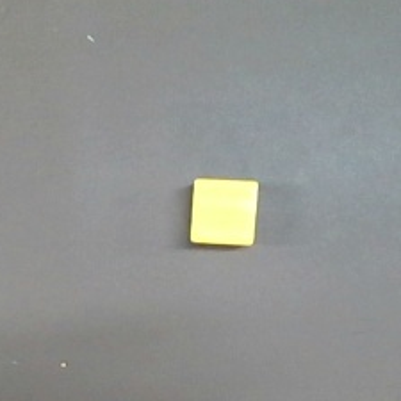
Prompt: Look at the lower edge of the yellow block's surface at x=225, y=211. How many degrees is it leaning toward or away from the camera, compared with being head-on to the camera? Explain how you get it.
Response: Normal (right, down, forward): (-0.07, -0.08, -0.99)
Result: toward the camera by 4 degrees

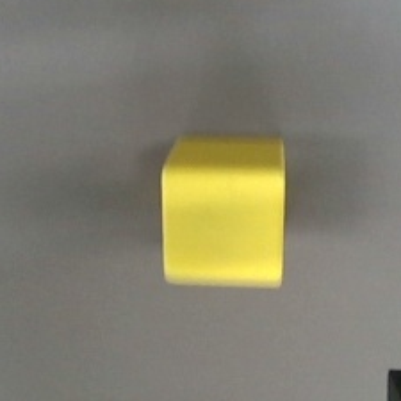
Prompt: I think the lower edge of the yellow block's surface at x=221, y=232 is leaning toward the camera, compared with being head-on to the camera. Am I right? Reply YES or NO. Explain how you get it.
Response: Normal (right, down, forward): (-0.13, 0.34, -0.93)
Result: NO

